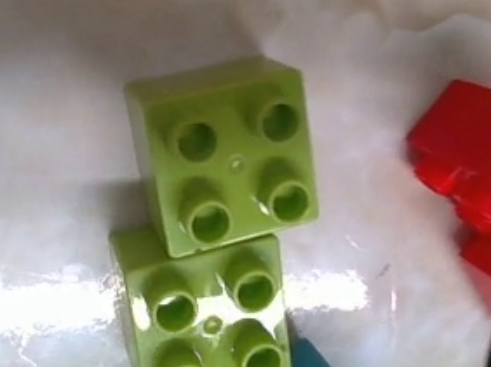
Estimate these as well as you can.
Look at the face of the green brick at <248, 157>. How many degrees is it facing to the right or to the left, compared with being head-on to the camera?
19 deg right
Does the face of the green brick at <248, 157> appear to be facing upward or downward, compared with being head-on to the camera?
down
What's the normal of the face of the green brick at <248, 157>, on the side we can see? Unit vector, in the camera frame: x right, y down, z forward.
x=0.32, y=0.29, z=-0.90
